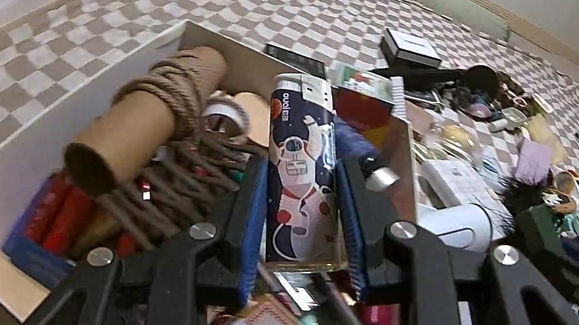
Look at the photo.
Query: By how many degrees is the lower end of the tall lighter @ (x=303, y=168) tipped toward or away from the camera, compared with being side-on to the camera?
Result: Toward by 30 degrees
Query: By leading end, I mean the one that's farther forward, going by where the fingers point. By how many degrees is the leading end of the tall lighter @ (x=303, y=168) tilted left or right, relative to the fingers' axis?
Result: Right by 3 degrees
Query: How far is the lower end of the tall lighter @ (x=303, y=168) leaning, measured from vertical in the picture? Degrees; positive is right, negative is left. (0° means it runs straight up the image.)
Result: -2
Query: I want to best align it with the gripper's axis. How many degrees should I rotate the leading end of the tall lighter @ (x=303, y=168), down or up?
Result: Turn it down by 32 degrees
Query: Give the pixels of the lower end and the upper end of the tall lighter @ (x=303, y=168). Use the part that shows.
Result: (x=299, y=263) and (x=307, y=72)
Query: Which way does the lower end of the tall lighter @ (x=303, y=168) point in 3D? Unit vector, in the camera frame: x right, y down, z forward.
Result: (-0.06, 0.88, -0.47)
